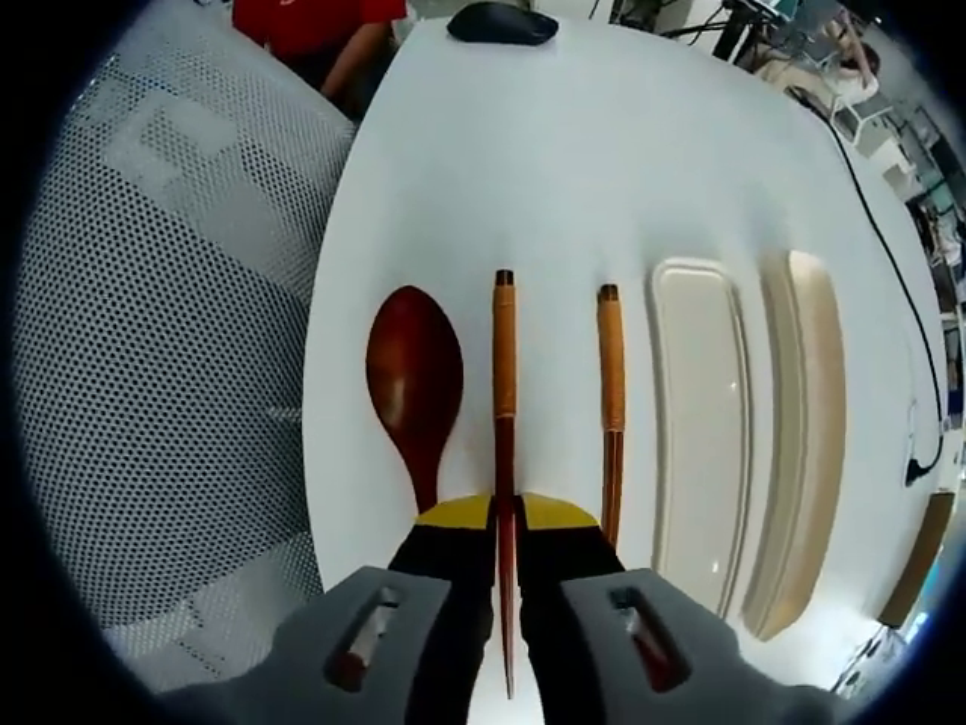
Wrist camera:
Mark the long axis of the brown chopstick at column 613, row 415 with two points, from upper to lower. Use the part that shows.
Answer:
column 606, row 284 and column 607, row 545
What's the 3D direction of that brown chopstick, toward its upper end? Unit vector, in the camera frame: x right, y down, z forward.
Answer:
(0.00, -0.99, 0.11)
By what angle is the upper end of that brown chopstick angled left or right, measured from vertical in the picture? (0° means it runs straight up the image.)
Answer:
0°
